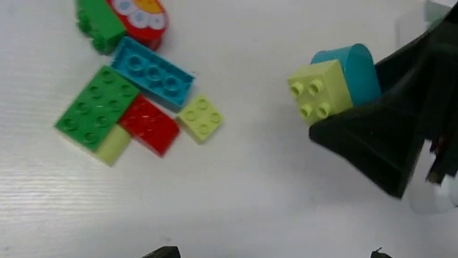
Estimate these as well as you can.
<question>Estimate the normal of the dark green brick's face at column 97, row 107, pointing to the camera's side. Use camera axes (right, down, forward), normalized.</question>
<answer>[0.35, -0.19, -0.92]</answer>
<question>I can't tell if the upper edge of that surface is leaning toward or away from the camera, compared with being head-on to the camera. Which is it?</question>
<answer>away</answer>
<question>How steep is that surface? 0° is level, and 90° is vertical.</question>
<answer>2°</answer>
